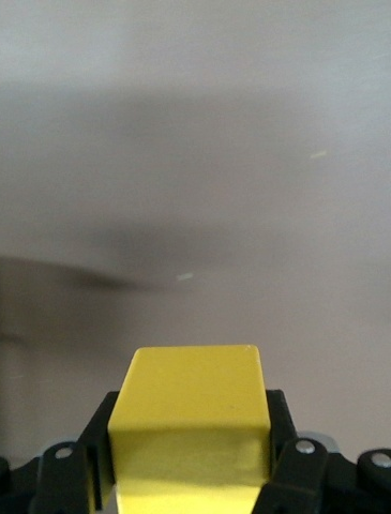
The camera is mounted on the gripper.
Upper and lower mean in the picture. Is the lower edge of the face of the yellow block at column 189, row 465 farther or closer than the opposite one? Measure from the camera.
farther
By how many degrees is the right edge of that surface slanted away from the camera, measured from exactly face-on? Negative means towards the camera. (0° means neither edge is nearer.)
-7
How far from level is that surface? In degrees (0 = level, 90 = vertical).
12 degrees
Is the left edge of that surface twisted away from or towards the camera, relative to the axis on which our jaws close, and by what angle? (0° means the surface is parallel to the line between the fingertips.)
2 degrees away from the camera
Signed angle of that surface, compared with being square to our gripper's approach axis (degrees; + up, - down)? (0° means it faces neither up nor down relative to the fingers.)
-4
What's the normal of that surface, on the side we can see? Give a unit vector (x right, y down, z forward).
(-0.09, 0.18, -0.98)
